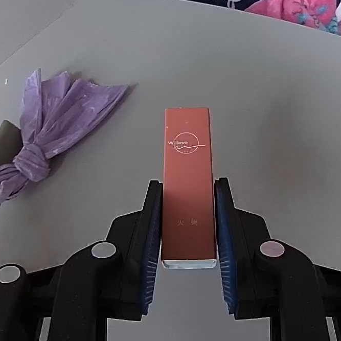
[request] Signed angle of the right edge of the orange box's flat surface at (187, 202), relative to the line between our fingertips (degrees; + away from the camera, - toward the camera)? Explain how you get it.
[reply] Normal (right, down, forward): x=-0.11, y=-0.48, z=-0.87
Line between the fingertips: x=1.00, y=0.01, z=-0.06
Result: -3
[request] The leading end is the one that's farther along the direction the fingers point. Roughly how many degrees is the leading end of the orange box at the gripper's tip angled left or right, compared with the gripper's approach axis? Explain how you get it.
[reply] Ends: upper (190, 108); lower (186, 268)
Axis, lower to upper (right, down, forward): x=0.05, y=-0.88, z=0.48
Fingers: x=0.06, y=-0.43, z=0.90
Result: right by 1°
